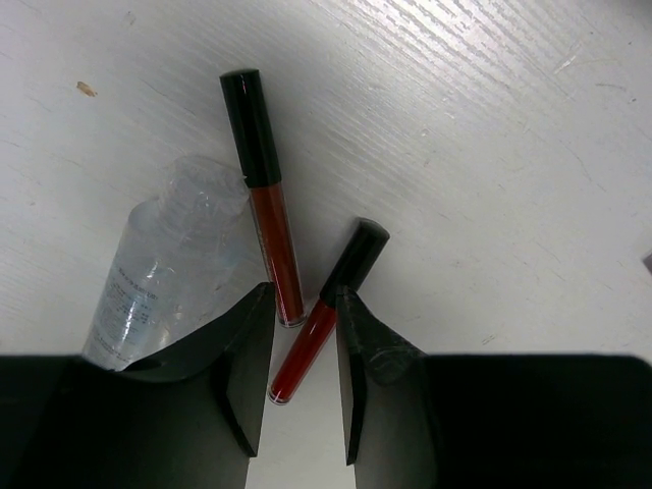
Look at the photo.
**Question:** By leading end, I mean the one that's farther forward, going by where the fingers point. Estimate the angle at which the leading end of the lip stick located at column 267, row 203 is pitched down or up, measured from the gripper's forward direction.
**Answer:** Up by 69°

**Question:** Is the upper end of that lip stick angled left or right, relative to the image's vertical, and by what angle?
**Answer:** Left by 13°

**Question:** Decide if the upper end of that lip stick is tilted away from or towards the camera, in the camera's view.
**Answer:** Towards

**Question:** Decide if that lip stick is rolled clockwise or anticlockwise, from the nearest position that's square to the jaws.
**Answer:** Anticlockwise

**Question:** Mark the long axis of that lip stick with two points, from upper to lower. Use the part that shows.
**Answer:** column 236, row 71 and column 295, row 325

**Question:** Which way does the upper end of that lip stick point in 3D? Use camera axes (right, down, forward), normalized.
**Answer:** (-0.14, -0.86, -0.49)

